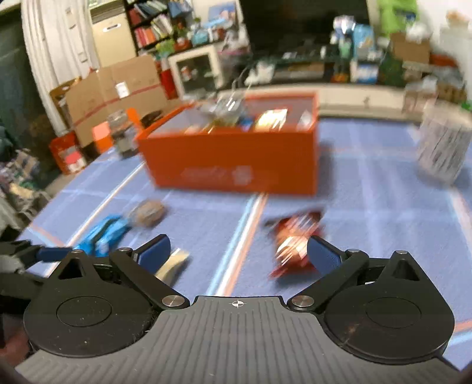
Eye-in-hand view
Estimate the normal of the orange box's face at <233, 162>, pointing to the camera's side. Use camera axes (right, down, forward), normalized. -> x=-0.33, y=0.64, z=-0.70
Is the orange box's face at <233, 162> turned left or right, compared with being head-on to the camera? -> left
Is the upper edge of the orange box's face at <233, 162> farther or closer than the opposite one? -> closer
